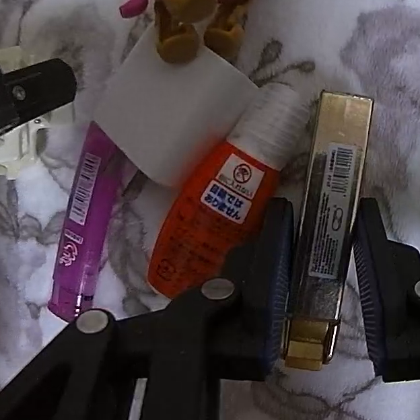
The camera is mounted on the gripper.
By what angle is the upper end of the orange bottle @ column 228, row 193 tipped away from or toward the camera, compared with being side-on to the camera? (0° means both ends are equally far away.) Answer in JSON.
{"direction": "toward", "degrees": 6}

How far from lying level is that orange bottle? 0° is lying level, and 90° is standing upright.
4 deg.

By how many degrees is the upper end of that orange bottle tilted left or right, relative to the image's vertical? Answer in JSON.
{"direction": "right", "degrees": 33}

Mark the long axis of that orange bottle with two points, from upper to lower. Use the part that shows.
column 296, row 91 and column 163, row 294

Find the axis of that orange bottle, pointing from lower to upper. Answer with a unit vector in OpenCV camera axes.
[0.54, -0.83, -0.16]

